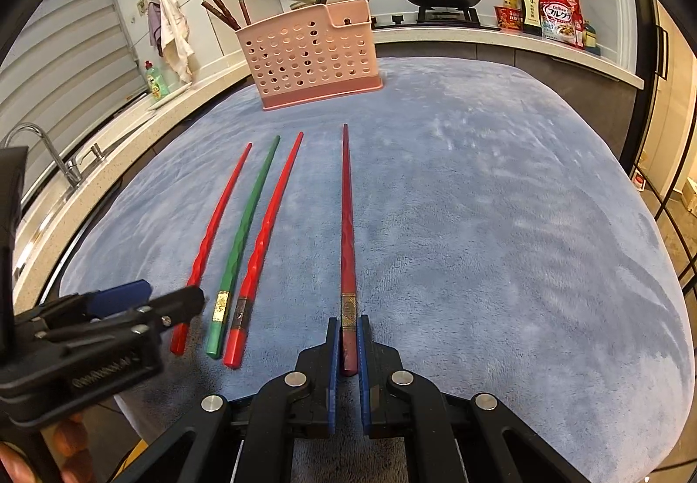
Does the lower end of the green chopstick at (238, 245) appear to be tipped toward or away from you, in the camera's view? toward
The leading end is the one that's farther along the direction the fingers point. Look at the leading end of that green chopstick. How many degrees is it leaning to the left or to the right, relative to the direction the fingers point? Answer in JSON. {"direction": "left", "degrees": 3}
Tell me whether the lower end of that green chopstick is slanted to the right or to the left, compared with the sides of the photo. left
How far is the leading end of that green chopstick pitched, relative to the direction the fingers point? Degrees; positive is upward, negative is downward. 36
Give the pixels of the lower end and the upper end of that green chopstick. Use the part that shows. (212, 358) and (279, 136)
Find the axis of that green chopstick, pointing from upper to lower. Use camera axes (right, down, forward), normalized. (0.03, 0.73, -0.68)
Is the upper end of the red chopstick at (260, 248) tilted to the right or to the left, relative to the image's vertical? right
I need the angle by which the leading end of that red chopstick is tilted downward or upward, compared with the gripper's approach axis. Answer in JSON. {"direction": "up", "degrees": 37}
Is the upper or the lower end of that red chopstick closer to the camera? the lower end
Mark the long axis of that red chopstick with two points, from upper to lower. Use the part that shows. (302, 132) and (230, 367)
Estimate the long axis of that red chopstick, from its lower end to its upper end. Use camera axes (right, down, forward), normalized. (0.04, -0.75, 0.66)
